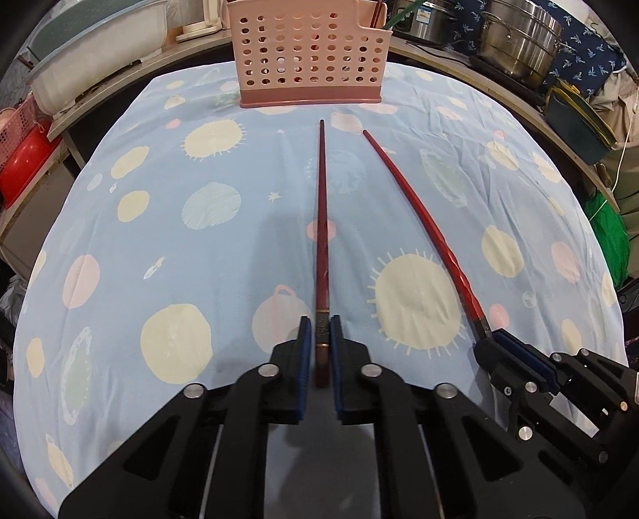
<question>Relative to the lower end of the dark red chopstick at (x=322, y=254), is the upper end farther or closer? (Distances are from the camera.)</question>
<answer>Farther</answer>
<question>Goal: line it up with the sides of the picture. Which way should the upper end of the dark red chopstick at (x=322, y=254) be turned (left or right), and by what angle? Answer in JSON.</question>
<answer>{"turn": "none", "degrees": 0}</answer>
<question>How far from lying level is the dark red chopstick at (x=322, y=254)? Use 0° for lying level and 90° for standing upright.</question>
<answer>1°</answer>
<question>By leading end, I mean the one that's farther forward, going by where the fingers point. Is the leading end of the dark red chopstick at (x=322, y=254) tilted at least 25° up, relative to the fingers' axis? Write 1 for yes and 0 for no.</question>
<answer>1</answer>
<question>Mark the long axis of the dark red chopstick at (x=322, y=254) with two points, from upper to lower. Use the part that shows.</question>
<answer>(x=321, y=119) and (x=322, y=388)</answer>
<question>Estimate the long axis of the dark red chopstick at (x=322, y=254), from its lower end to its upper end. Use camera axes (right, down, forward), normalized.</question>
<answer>x=0.00, y=-0.86, z=0.52</answer>
